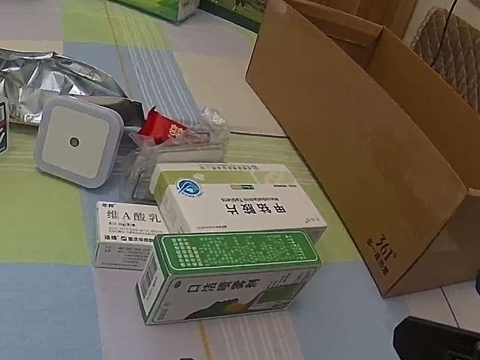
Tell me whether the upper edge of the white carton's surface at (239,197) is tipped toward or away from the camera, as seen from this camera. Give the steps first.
Normal (right, down, forward): x=0.37, y=-0.75, z=-0.55
Result: Away
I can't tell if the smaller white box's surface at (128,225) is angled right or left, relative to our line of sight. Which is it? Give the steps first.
Normal (right, down, forward): x=0.35, y=-0.74, z=-0.58
Result: Right
